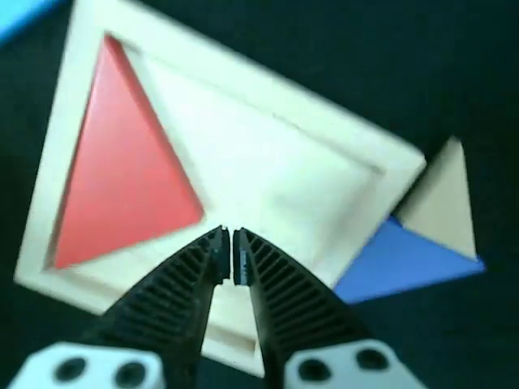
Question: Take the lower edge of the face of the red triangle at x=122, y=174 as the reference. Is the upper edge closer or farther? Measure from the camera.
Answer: Closer

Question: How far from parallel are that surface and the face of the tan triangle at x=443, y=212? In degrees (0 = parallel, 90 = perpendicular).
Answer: 2 degrees

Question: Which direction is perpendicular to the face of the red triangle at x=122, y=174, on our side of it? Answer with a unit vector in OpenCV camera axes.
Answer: (-0.02, 0.45, -0.89)

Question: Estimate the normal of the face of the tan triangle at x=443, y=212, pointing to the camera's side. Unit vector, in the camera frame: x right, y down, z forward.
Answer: (0.01, 0.45, -0.89)

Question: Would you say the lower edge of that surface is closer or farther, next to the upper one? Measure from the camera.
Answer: Farther

